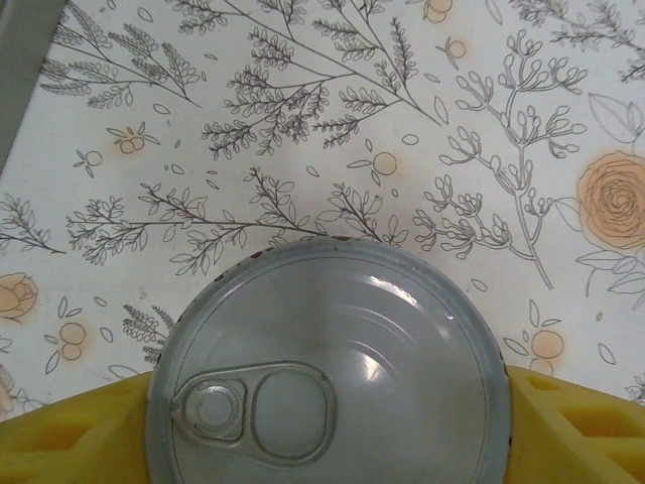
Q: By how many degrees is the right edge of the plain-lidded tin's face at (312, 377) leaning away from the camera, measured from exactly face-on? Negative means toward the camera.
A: 1
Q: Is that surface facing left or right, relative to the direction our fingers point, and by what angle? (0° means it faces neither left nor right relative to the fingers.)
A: 4 degrees right.
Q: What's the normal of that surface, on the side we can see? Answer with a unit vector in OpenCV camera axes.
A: x=0.05, y=-0.08, z=-1.00
